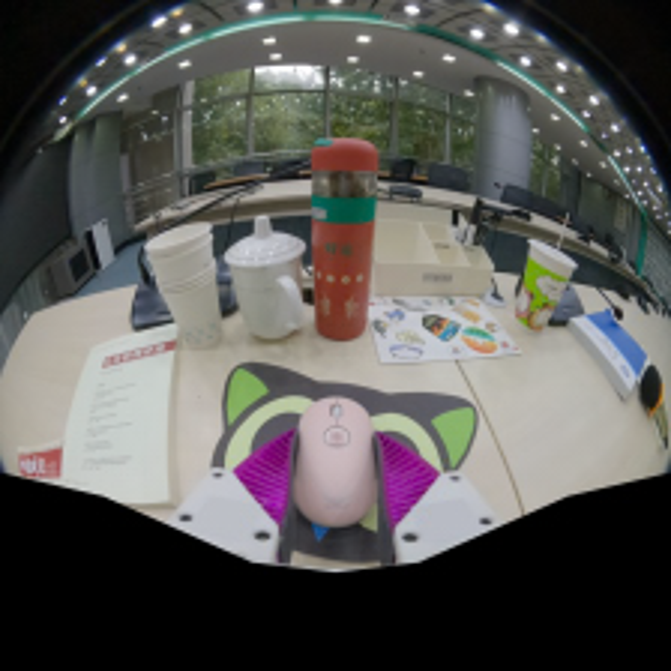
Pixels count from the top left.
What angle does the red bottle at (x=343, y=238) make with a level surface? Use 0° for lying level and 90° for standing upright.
87°
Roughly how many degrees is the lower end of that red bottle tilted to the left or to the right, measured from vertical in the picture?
left by 1°
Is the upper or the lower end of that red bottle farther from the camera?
lower
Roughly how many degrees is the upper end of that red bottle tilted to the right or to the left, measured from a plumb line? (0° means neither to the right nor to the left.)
0°
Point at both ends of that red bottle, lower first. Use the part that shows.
(x=341, y=339) and (x=344, y=138)
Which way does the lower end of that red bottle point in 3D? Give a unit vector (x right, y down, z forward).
(0.00, 0.80, 0.59)
